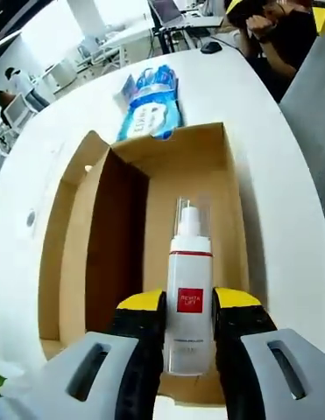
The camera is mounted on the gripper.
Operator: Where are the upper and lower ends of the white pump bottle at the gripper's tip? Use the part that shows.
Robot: <193, 198> and <185, 375>
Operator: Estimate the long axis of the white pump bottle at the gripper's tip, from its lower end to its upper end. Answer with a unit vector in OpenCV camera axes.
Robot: (0.12, -0.86, 0.50)
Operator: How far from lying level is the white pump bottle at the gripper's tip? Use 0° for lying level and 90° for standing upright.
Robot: 8 deg.
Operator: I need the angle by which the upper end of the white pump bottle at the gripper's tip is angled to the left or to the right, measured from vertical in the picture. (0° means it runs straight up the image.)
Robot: 3 deg right.
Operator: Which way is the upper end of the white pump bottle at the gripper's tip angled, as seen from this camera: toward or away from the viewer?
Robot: Away.
